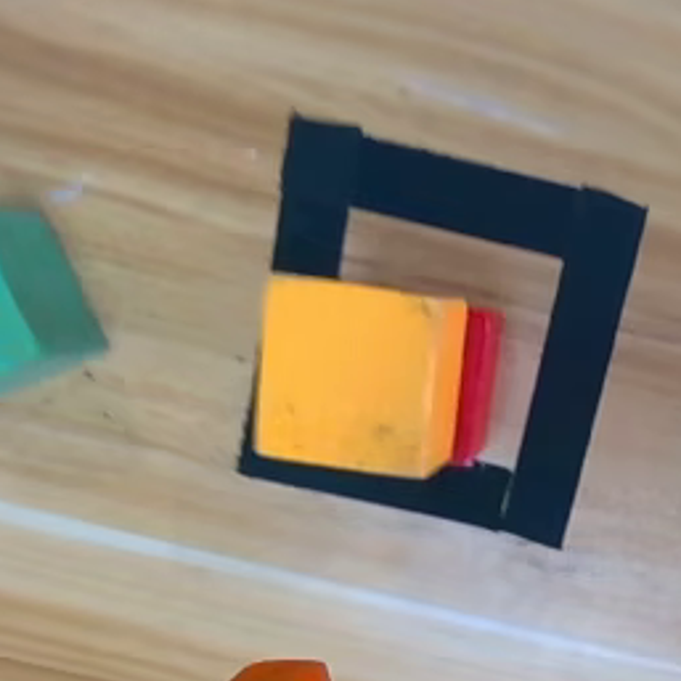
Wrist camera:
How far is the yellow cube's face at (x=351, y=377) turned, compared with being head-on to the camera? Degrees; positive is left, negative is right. 14
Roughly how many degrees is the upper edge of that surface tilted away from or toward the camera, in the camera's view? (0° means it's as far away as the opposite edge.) 4° toward
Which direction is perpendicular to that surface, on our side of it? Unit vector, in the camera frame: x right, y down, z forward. [-0.25, 0.03, -0.97]
